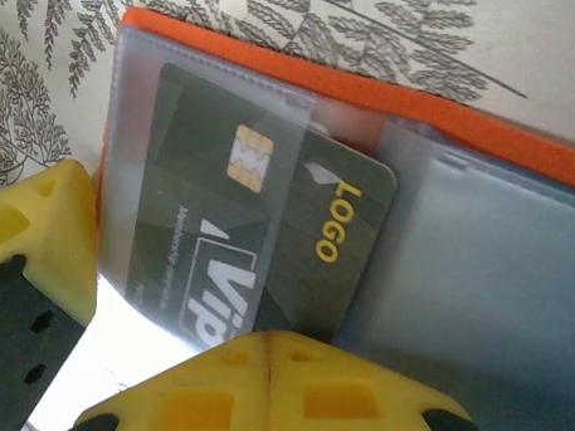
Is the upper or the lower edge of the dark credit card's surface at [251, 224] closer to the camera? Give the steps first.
Normal (right, down, forward): (-0.55, 0.29, -0.78)
Result: upper
